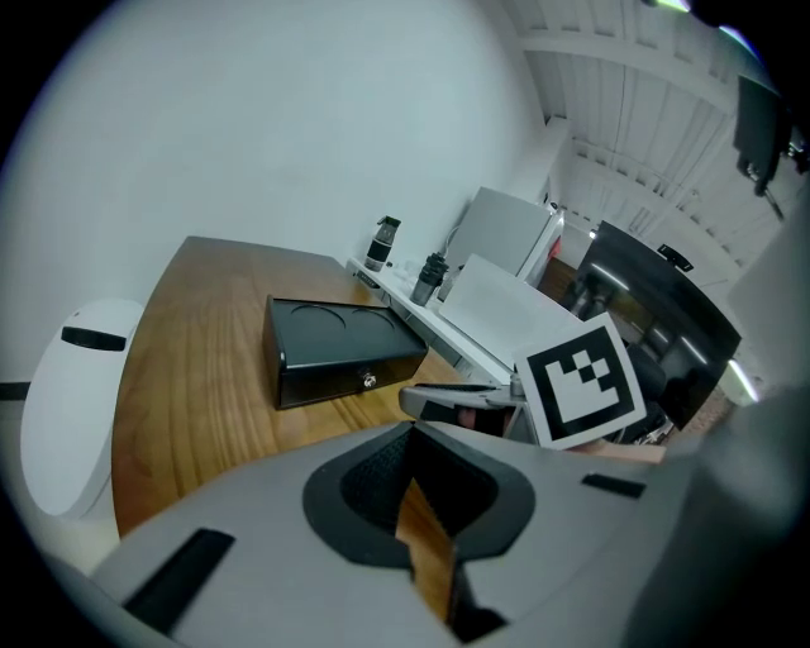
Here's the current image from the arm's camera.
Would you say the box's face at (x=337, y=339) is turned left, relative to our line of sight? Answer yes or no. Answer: No
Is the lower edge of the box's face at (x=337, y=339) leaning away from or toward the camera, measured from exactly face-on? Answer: Toward
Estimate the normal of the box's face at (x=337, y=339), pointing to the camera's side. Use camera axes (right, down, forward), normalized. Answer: (0.46, -0.79, -0.41)
